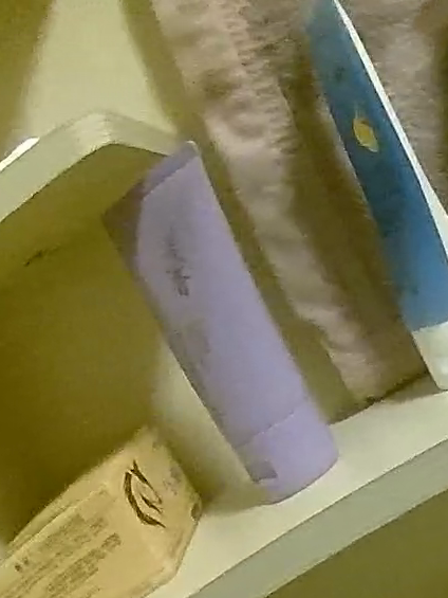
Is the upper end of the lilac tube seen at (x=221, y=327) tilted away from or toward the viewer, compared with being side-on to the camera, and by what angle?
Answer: 1 degree away from the viewer.
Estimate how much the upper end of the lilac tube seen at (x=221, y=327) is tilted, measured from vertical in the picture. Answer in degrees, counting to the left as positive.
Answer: 27
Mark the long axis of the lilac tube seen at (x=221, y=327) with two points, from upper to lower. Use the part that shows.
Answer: (x=145, y=168) and (x=308, y=485)
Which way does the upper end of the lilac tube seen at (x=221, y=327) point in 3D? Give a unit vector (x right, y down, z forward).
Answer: x=-0.49, y=-0.87, z=0.04
